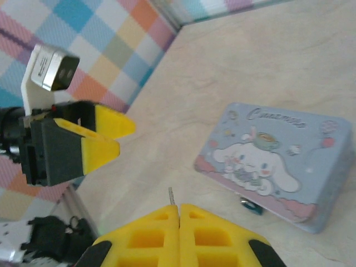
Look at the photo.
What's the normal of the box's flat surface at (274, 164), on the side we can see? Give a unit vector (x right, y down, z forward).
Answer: x=-0.63, y=-0.46, z=-0.62
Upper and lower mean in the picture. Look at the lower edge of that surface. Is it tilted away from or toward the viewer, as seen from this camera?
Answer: Toward
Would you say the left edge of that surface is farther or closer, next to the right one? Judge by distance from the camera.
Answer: Farther
